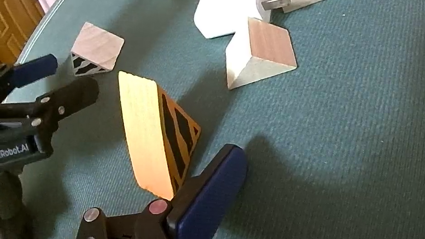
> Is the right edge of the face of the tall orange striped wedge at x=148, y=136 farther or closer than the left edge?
Closer
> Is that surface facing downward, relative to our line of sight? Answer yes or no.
Yes
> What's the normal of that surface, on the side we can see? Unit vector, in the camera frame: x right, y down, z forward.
[-0.53, 0.31, -0.79]
